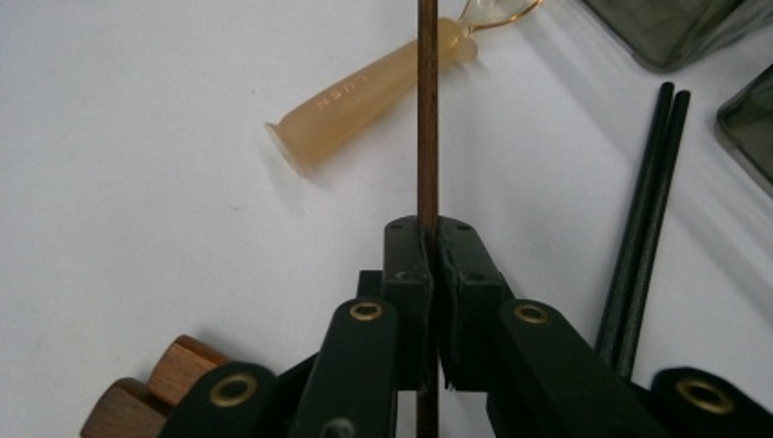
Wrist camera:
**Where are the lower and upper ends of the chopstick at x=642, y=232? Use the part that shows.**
x=609, y=372 and x=677, y=83

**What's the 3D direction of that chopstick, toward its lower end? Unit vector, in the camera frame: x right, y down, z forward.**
[-0.42, 0.84, -0.34]

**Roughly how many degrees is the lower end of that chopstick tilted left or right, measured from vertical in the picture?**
left by 13°

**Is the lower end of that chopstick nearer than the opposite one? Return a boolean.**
true

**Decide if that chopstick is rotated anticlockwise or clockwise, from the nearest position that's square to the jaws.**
clockwise

